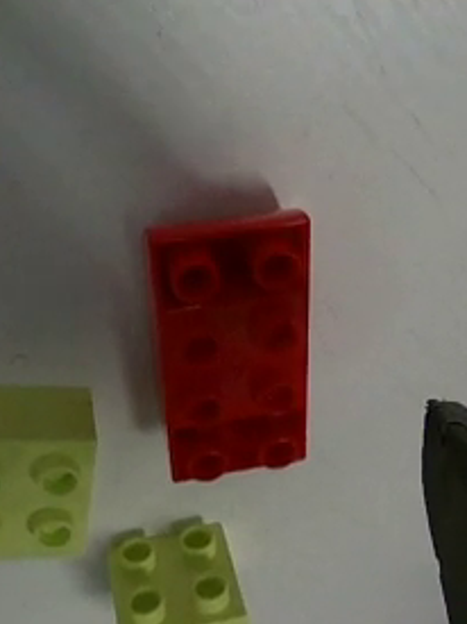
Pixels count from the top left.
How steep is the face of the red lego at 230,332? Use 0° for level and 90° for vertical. 3 degrees.
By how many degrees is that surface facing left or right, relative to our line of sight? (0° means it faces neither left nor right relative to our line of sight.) Right by 13 degrees.
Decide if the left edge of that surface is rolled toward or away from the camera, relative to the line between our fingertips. Toward.
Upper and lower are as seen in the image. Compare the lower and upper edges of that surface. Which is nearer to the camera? Upper.
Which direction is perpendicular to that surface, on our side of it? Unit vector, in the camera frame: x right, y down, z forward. (0.19, 0.50, -0.85)
